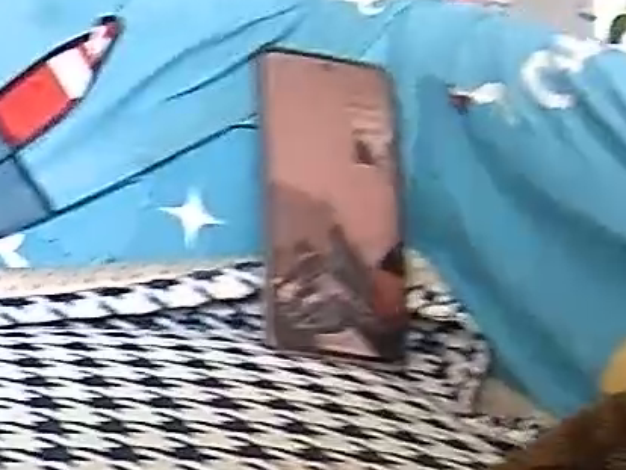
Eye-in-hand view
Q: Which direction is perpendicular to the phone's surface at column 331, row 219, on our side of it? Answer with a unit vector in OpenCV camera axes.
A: [0.26, -0.34, -0.90]
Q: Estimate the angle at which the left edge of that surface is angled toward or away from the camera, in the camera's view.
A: toward by 17°
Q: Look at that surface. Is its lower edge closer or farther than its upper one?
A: closer
